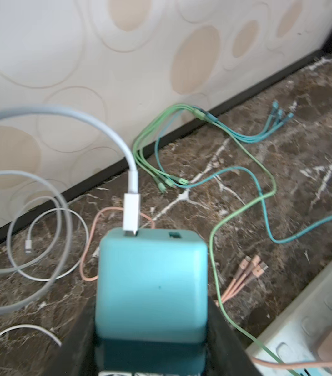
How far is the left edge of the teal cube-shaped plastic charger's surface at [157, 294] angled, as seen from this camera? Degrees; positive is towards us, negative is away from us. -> 1
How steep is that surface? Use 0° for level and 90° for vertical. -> 25 deg
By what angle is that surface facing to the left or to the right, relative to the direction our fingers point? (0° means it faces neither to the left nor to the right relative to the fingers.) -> 2 deg to the left
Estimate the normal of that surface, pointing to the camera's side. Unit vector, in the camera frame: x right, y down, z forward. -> x=0.07, y=-0.05, z=-1.00
